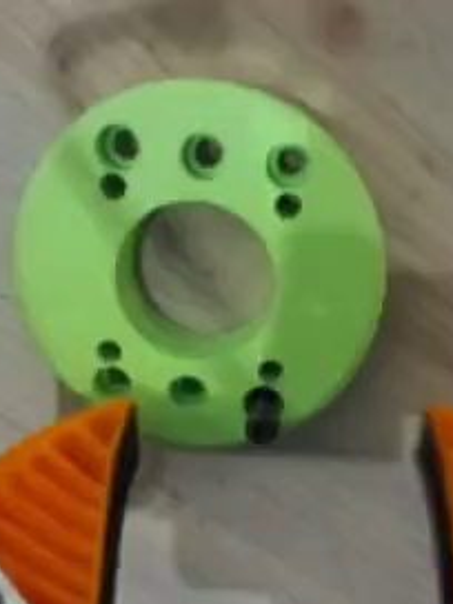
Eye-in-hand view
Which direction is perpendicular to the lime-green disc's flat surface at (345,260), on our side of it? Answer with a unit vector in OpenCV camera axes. (-0.08, 0.26, -0.96)
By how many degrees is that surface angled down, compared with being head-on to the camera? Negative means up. 12
